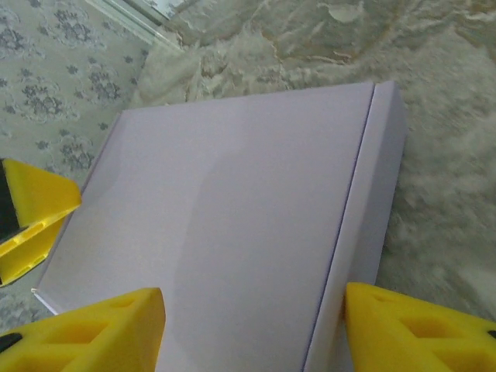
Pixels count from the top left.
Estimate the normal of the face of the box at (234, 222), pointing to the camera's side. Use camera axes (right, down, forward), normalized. [-0.56, -0.38, -0.74]
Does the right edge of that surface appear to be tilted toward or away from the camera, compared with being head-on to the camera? Toward
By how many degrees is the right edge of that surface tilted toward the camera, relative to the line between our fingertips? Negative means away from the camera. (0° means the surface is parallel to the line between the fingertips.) 33
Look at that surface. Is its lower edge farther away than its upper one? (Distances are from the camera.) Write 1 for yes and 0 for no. 0
